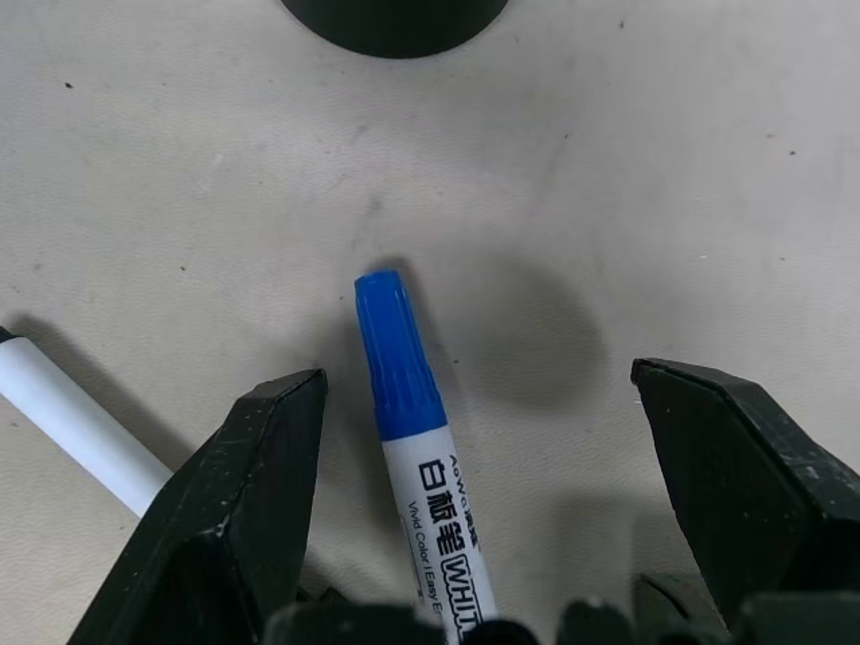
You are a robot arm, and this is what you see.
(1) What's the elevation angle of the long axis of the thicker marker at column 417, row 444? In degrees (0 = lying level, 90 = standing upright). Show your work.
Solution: Ends: upper column 373, row 272; lower column 469, row 639
Axis, lower to upper (right, down, forward): (-0.26, -0.95, 0.15)
Up: (0.10, -0.11, -0.99)
Result: 4°.
